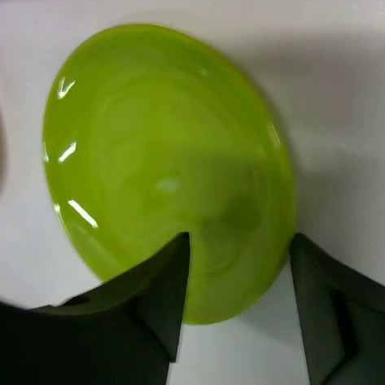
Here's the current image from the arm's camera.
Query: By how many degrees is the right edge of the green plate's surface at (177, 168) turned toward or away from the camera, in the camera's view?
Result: 37° toward.
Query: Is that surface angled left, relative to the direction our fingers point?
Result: Yes.
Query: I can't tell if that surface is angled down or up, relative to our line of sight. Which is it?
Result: Down.
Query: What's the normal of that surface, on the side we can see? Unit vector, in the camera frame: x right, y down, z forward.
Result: x=-0.55, y=0.28, z=-0.79
